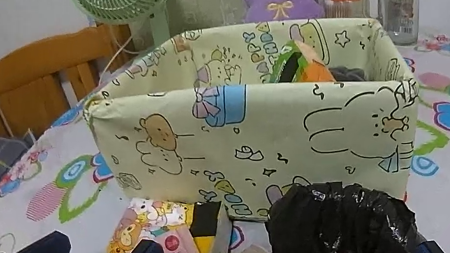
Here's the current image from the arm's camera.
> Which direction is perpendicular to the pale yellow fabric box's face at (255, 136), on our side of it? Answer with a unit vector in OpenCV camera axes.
(-0.26, 0.55, -0.79)
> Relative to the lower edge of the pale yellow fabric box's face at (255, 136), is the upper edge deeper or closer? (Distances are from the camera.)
closer
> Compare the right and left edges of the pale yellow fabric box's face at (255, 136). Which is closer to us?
the right edge
